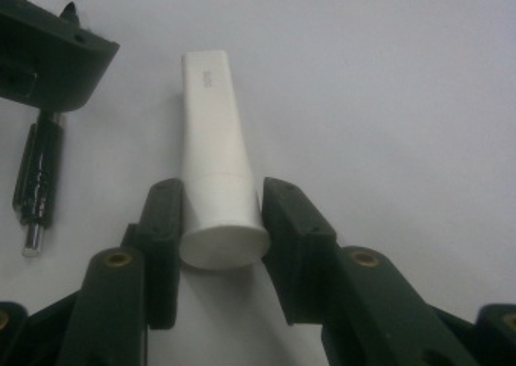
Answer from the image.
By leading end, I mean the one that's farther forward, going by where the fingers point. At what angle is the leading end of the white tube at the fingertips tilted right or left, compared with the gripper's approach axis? 3° left.
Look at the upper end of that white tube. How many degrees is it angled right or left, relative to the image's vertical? 6° left.
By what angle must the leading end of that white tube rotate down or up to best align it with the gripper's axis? Turn it 36° down.
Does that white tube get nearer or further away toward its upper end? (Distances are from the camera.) Further away.
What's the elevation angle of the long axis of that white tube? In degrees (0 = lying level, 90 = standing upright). 4°.
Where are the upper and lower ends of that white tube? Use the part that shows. (202, 50) and (226, 268)
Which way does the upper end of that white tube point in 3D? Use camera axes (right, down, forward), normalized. x=-0.16, y=-0.80, z=0.57
